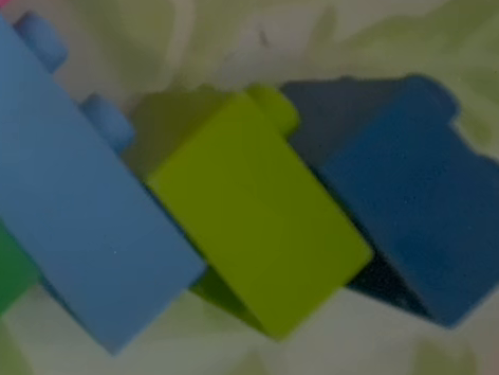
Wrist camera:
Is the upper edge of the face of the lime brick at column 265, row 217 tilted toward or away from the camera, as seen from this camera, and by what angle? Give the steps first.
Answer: Normal (right, down, forward): (0.46, 0.10, -0.88)
Result: 9° toward
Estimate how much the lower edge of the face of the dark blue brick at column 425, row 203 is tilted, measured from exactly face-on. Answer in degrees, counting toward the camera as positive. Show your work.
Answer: Normal (right, down, forward): (0.48, 0.08, -0.87)
Result: -7
